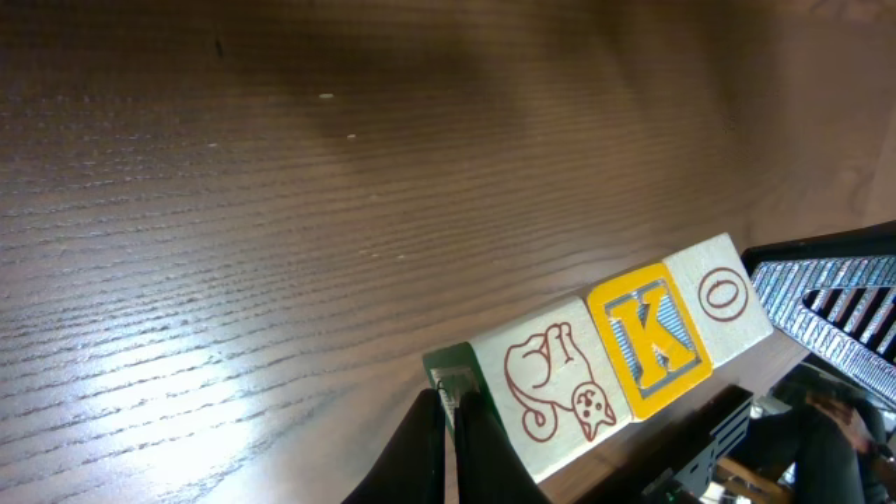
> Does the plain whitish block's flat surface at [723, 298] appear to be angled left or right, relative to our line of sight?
Right.
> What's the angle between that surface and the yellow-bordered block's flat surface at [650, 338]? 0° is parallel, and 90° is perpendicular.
3 degrees.
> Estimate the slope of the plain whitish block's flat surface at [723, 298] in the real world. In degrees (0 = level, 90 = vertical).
36 degrees.
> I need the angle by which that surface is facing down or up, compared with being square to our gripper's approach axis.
41 degrees up.
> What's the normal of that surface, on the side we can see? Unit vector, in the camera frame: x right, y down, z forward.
[0.24, -0.24, -0.94]
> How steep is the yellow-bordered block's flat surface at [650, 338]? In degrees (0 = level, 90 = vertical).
33 degrees.
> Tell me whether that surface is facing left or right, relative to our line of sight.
Right.
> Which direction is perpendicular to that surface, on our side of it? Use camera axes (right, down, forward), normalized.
[0.29, -0.22, -0.93]
